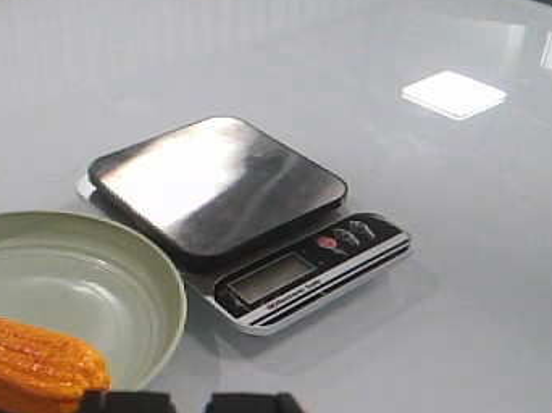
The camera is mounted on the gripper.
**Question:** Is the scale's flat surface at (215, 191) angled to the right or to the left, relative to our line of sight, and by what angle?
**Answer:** to the right by 2°

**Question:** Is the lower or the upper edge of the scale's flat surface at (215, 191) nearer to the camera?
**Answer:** the lower edge

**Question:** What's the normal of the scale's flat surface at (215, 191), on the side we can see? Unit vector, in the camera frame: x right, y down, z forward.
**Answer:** x=0.07, y=-0.83, z=-0.55

